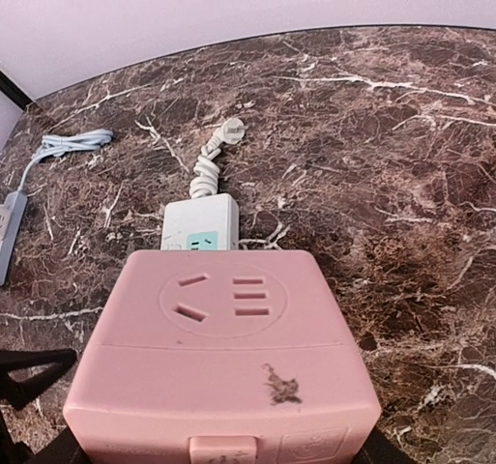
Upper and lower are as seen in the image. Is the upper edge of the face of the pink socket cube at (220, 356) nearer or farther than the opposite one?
Farther.
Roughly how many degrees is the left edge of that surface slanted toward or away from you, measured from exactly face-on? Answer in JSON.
{"direction": "toward", "degrees": 1}
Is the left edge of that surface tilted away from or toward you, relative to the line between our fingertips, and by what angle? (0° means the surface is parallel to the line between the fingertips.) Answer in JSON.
{"direction": "toward", "degrees": 1}
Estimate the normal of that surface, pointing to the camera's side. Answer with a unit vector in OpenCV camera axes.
x=0.05, y=-0.89, z=-0.46
